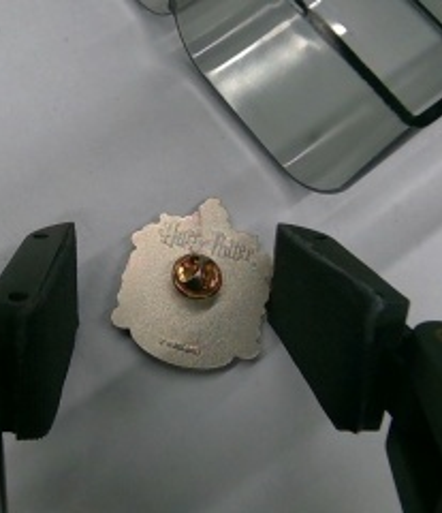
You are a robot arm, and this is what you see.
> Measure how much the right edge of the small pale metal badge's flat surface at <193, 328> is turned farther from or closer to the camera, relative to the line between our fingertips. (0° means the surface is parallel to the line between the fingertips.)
Farther by 1 deg.
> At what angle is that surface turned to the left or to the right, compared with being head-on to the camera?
Right by 7 deg.
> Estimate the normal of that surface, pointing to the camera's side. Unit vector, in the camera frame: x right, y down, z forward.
(0.17, -0.20, -0.96)
